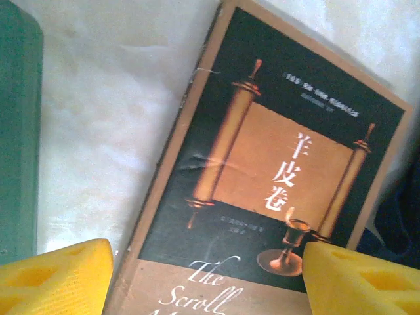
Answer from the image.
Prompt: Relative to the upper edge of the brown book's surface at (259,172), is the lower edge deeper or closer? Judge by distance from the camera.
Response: Deeper.

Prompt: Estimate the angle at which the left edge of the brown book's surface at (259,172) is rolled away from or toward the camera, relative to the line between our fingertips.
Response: Toward by 17 deg.

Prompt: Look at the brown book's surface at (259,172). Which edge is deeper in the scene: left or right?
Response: Right.

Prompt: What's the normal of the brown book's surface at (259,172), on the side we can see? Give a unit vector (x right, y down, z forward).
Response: x=0.30, y=0.18, z=-0.94

